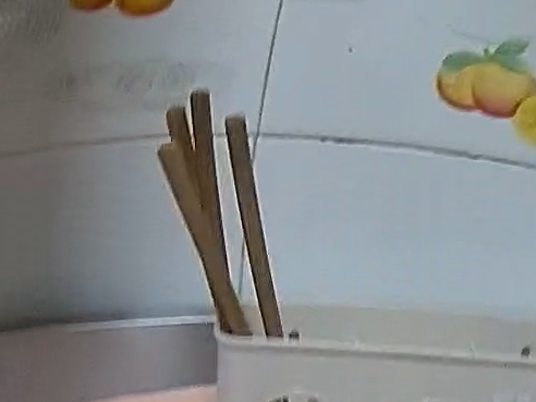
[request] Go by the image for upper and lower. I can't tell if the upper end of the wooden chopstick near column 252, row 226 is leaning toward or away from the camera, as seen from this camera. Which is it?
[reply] Toward.
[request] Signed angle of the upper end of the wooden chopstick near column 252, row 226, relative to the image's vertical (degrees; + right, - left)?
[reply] -11
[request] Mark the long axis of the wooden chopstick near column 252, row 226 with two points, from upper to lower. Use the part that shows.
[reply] column 233, row 115 and column 274, row 337
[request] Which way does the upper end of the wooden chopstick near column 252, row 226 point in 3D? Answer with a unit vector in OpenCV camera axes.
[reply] [-0.17, -0.89, -0.41]
